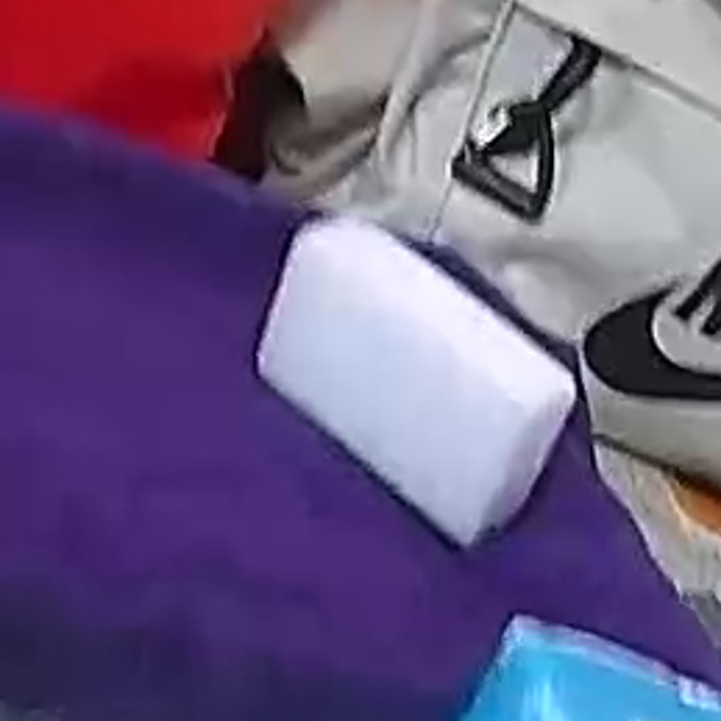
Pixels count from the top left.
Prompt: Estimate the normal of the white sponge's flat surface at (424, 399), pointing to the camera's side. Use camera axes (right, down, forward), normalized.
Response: x=-0.51, y=0.24, z=-0.82

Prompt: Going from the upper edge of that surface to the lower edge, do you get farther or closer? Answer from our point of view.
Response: farther

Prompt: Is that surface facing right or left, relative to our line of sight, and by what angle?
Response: left by 30 deg

